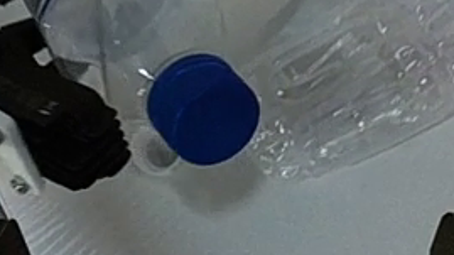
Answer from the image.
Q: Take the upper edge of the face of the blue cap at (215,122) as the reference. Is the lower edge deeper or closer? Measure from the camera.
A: Deeper.
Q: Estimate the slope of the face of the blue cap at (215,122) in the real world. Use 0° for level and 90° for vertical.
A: 52°.
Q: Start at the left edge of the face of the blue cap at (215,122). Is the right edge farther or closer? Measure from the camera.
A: Farther.
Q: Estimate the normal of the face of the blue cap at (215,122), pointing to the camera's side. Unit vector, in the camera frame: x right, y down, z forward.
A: (0.36, 0.34, -0.87)
